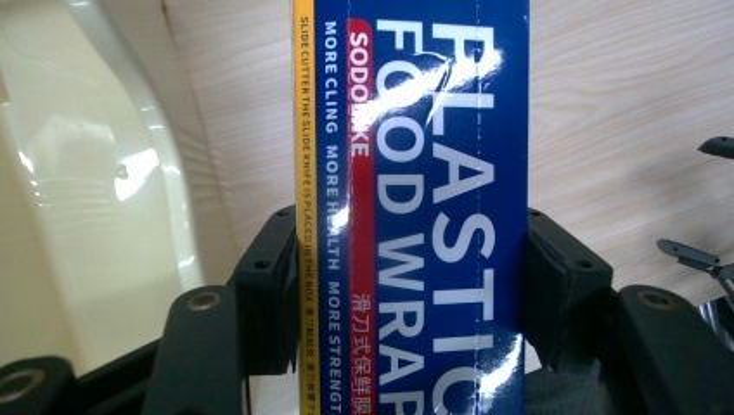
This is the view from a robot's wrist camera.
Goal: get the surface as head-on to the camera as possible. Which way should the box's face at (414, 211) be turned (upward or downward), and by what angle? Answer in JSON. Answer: {"turn": "up", "degrees": 3}
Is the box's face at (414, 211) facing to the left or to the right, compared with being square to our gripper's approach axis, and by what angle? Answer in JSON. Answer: {"direction": "right", "degrees": 6}
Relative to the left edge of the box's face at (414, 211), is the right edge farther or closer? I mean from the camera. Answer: farther
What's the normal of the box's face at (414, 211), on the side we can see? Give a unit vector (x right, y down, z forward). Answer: [0.10, 0.04, -0.99]
